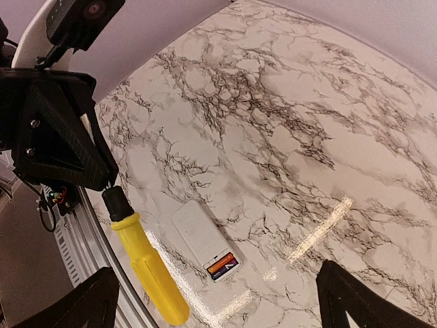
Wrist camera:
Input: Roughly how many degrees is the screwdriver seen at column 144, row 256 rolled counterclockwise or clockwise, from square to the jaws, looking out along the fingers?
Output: CCW by 25°
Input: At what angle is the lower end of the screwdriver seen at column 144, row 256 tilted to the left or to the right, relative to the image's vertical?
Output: right by 27°
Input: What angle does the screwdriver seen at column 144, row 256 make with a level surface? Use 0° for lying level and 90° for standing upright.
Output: 30°
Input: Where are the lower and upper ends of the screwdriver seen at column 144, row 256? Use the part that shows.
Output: column 182, row 324 and column 112, row 186
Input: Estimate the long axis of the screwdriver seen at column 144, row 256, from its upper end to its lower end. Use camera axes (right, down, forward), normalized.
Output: [0.39, 0.92, 0.03]
